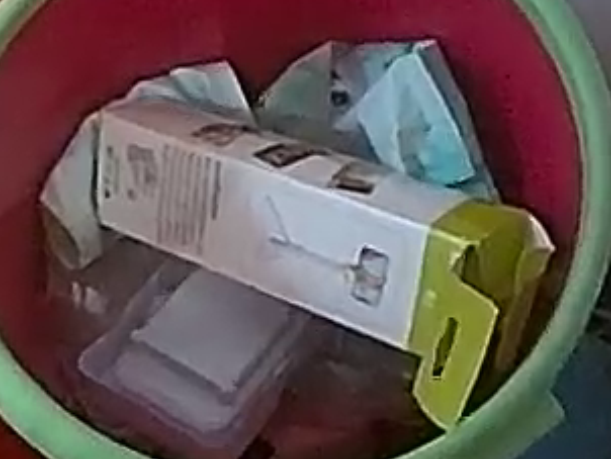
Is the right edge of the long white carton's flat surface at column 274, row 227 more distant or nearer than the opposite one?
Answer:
nearer
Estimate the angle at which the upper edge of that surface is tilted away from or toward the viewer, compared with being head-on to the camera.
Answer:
13 deg toward
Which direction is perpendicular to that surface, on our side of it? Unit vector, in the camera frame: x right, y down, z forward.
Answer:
[-0.57, 0.18, -0.80]
